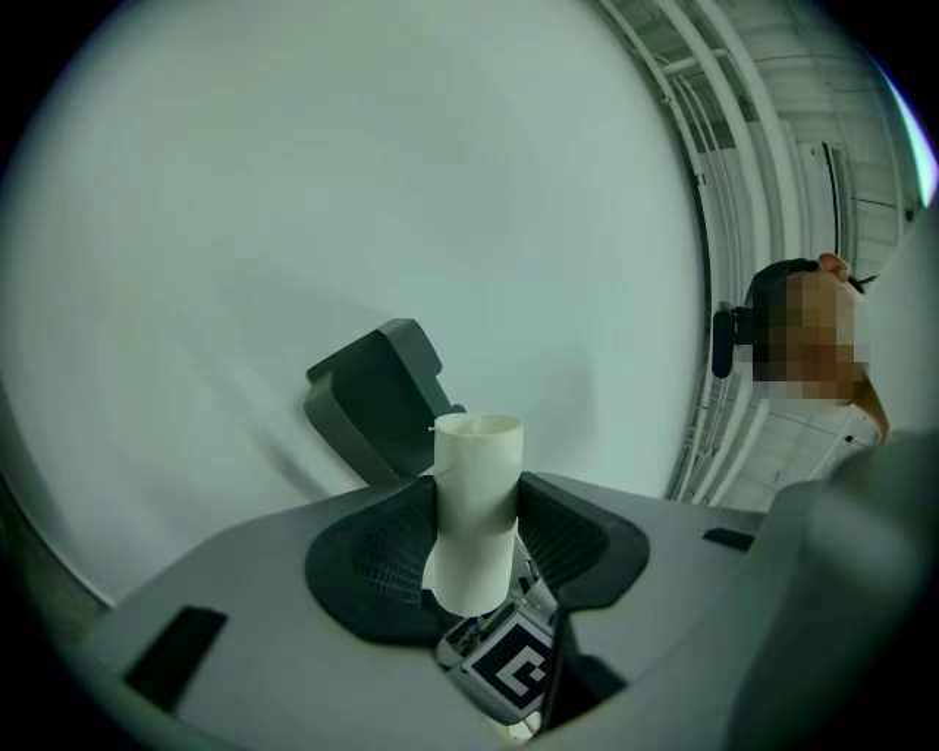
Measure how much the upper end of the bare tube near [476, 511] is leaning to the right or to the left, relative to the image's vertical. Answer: 4 degrees to the right.
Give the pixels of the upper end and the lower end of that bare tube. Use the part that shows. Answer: [482, 415] and [467, 618]
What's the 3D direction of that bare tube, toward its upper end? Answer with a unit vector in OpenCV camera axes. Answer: x=0.05, y=-1.00, z=-0.07
